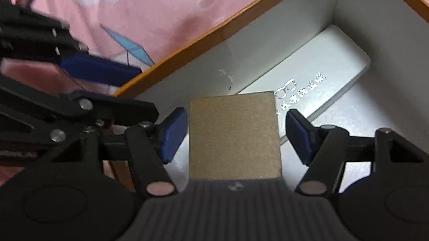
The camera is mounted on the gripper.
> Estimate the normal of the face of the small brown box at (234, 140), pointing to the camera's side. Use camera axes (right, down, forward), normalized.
[-0.05, -0.12, -0.99]
